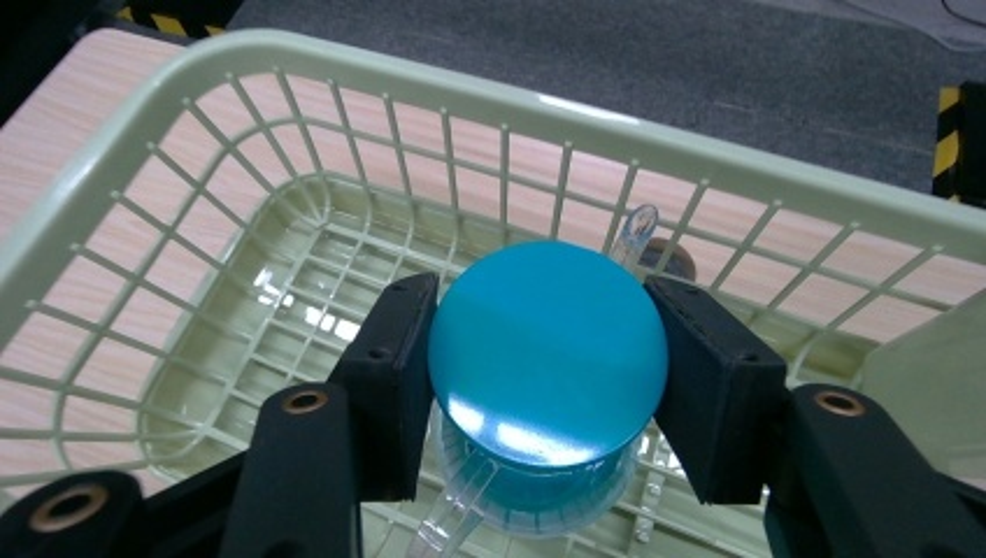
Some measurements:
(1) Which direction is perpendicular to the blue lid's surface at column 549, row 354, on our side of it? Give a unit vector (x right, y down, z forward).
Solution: (-0.02, -0.51, -0.86)
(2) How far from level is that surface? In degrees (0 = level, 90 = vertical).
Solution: 9 degrees
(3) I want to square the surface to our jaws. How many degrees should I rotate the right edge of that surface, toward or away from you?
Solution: Turn it 2 degrees away from me
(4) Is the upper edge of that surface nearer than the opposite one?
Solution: Nope
